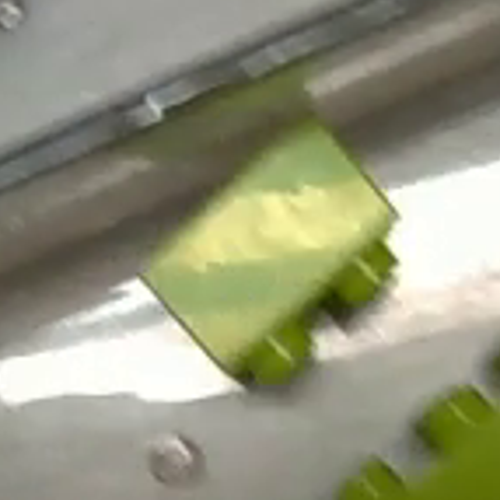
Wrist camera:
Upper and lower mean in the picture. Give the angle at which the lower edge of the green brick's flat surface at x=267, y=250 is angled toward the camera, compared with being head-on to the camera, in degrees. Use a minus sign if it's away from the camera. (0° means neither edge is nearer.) 5
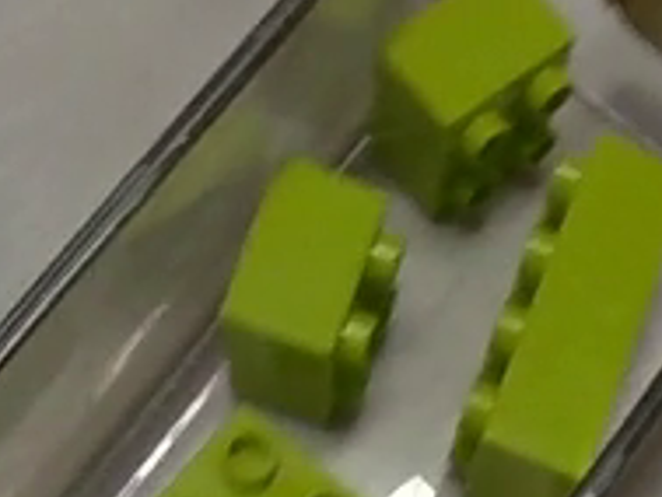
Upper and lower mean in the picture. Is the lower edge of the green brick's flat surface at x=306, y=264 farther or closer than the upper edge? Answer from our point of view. Closer.
